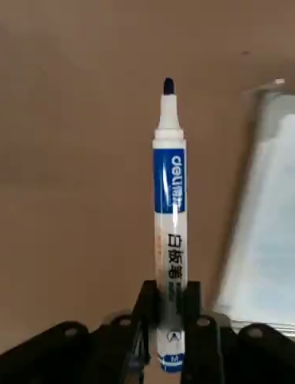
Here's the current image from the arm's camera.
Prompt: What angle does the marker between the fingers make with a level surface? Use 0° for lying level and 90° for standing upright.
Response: 17°

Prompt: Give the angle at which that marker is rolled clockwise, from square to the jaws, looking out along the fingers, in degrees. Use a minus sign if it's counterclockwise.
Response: 0

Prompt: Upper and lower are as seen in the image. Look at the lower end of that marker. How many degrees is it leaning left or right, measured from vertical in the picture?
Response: 0°

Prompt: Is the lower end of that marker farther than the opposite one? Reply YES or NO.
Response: YES

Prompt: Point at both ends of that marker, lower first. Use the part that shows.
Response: (171, 372) and (169, 78)

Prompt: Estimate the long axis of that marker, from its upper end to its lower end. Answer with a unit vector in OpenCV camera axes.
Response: (0.02, 0.99, 0.10)

